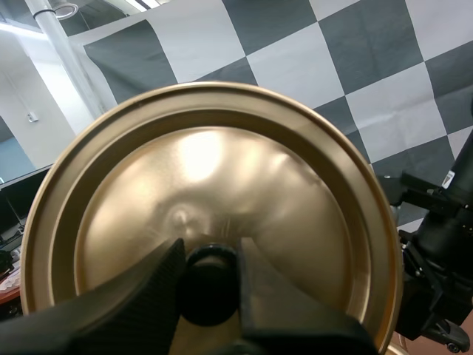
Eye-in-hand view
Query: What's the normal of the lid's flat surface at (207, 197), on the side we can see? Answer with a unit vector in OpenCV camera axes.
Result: (-0.03, -0.02, -1.00)
